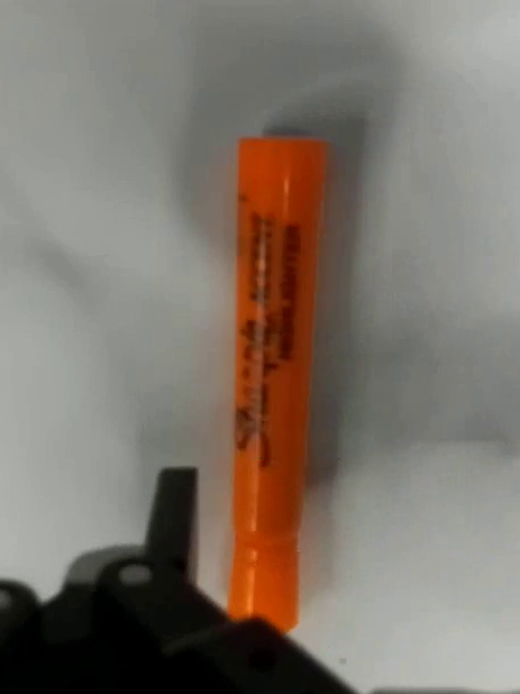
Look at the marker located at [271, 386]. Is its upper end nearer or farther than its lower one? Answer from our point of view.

Nearer

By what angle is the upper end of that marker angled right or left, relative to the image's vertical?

Right by 2°

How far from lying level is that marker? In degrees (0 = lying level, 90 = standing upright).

0°

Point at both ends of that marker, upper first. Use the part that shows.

[278, 136] and [264, 630]

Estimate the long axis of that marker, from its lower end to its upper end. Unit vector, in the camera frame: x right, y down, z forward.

[0.02, -0.97, -0.23]

